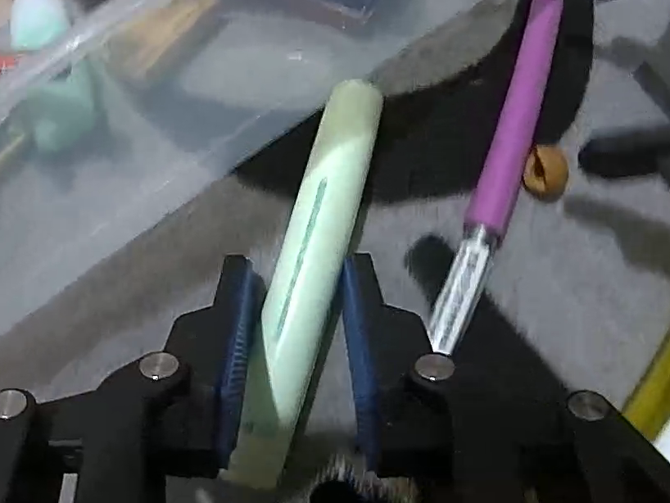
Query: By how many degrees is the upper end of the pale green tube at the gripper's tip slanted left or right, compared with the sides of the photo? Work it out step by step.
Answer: Ends: upper (360, 78); lower (250, 489)
Result: Right by 15 degrees
